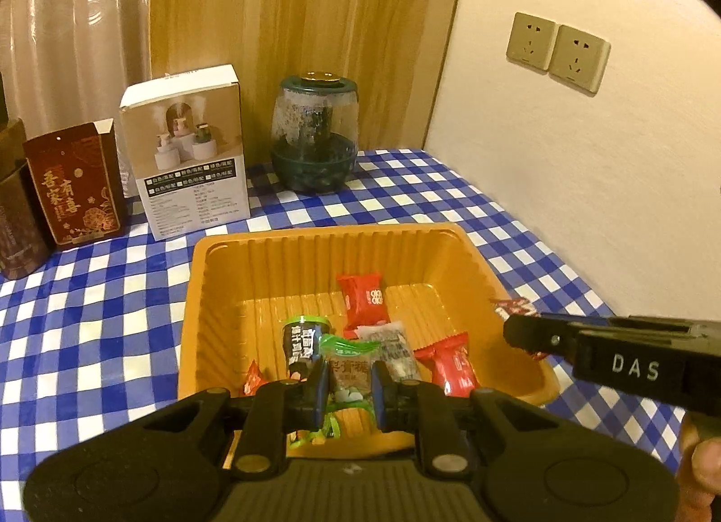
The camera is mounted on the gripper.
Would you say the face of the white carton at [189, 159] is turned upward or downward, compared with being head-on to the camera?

down

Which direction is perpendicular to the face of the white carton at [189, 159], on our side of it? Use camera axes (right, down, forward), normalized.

[0.42, 0.65, -0.64]

